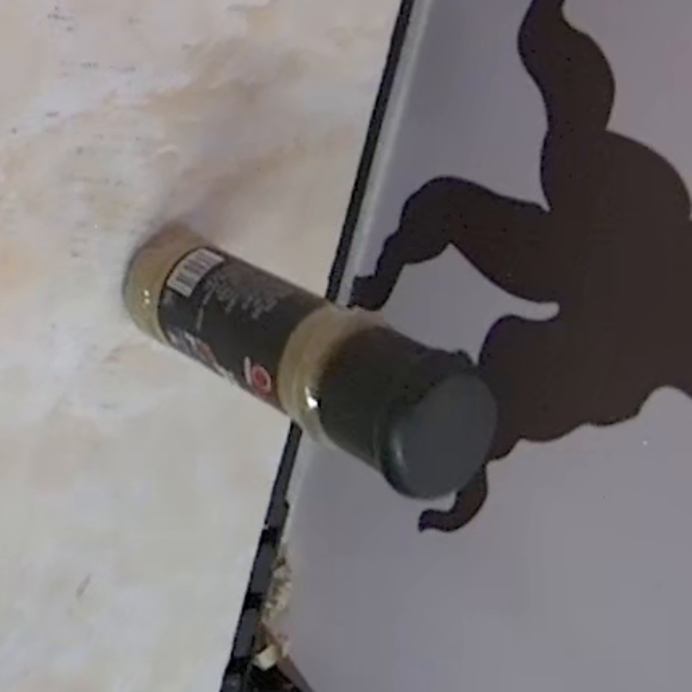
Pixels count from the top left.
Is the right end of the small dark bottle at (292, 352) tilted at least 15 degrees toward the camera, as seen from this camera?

yes

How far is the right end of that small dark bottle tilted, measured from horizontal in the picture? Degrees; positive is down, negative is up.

29

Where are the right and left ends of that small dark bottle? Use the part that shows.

(485, 458) and (131, 262)

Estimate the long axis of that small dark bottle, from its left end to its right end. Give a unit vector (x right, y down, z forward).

[0.74, 0.36, -0.56]

